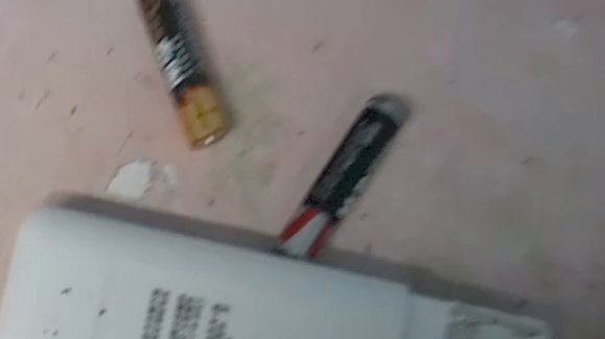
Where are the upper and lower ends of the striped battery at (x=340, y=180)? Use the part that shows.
(x=395, y=94) and (x=291, y=259)
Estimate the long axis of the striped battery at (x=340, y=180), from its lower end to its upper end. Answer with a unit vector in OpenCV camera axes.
[0.48, -0.78, 0.40]
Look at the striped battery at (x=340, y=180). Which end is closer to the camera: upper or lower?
Lower.
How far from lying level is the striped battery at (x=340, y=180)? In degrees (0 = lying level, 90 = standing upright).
2 degrees.
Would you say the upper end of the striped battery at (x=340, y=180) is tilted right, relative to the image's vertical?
Yes.
